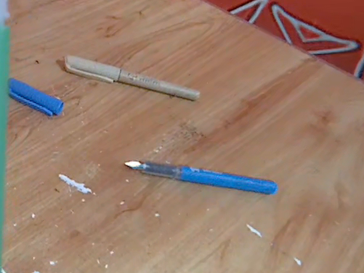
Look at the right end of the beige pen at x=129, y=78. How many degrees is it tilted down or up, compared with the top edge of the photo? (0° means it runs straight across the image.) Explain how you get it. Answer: Ends: right x=199, y=95; left x=63, y=62
Result: Down by 14 degrees
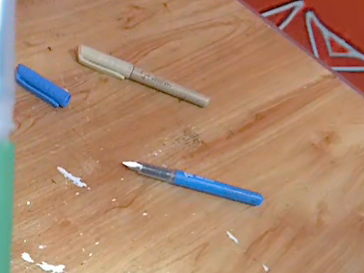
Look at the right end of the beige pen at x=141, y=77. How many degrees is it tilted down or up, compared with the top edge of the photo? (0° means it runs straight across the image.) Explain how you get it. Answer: Ends: right x=208, y=102; left x=76, y=52
Result: Down by 21 degrees
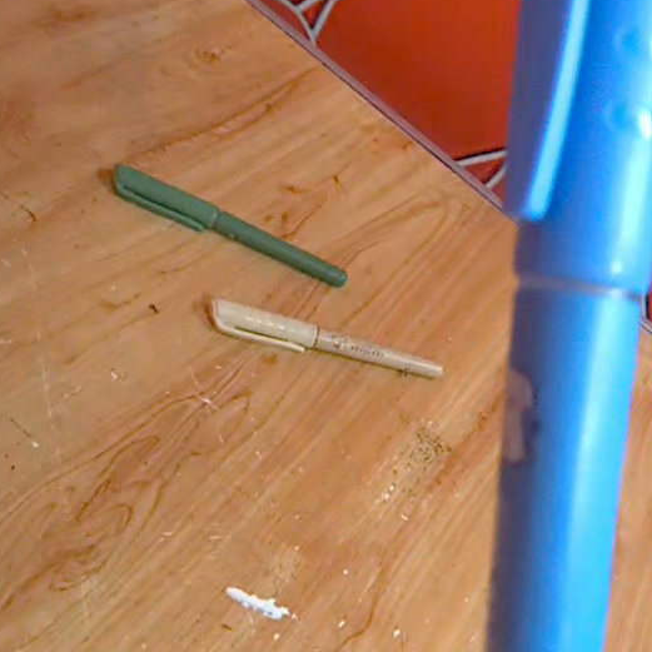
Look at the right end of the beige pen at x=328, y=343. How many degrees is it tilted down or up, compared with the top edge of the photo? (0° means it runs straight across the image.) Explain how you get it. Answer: Ends: right x=442, y=372; left x=206, y=313
Result: Down by 14 degrees
